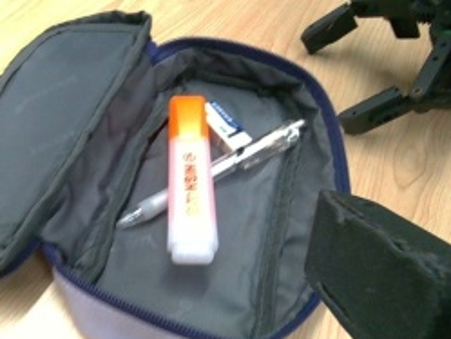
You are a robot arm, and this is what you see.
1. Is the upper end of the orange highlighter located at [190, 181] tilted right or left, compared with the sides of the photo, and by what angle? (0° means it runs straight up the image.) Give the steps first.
Ends: upper [185, 95]; lower [194, 264]
Result: Left by 3°
